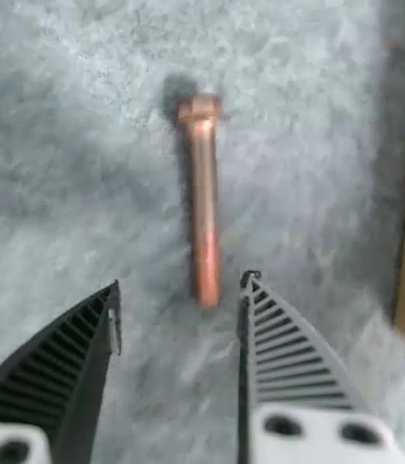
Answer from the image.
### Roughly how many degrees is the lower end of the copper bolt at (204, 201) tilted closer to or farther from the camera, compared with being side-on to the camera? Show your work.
Ends: lower (207, 306); upper (200, 94)
Axis, upper to lower (right, down, forward): [0.03, 0.99, 0.12]
Result: 3° farther

